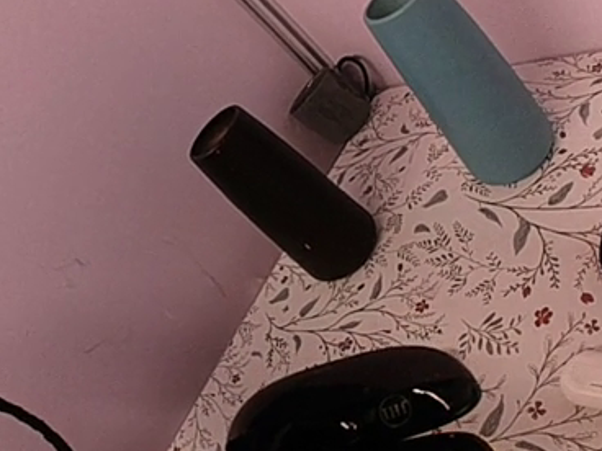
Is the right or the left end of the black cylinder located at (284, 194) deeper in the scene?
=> right
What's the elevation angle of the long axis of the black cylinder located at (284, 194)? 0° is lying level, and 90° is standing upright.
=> 88°
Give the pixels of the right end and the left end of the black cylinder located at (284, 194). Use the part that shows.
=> (362, 264) and (205, 125)
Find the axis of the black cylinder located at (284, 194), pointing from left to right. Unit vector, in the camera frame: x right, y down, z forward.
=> (0.67, 0.58, 0.47)
